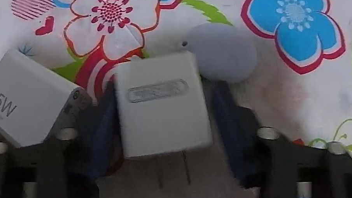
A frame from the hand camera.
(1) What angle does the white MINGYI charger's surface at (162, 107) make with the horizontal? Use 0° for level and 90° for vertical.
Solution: 1 deg
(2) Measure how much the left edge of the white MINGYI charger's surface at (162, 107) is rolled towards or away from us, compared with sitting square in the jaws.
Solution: 3 deg away
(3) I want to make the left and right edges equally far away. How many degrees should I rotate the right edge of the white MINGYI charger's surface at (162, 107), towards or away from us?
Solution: Turn it 3 deg away from us
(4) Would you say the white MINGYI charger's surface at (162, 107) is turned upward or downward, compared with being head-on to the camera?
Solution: Up
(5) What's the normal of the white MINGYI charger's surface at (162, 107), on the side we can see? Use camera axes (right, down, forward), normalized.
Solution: x=-0.01, y=-0.30, z=-0.95
